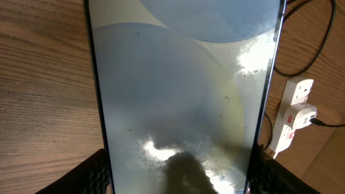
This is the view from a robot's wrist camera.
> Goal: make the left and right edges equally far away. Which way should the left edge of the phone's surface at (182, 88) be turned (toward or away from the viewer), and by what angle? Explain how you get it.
Normal (right, down, forward): (-0.01, 0.34, -0.94)
Result: Turn it away from the viewer by 3°.
